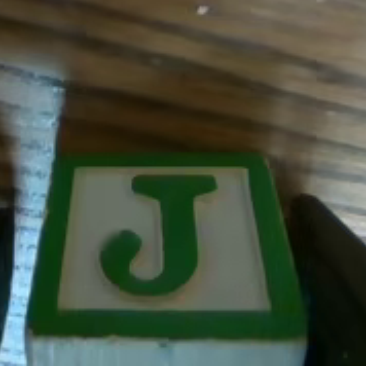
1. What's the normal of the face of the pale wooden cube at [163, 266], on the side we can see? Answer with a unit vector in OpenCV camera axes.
x=0.06, y=-0.67, z=-0.74
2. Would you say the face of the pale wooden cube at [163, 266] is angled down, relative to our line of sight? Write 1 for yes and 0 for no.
0
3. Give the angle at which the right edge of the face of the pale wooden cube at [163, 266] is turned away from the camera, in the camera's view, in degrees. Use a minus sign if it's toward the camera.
3
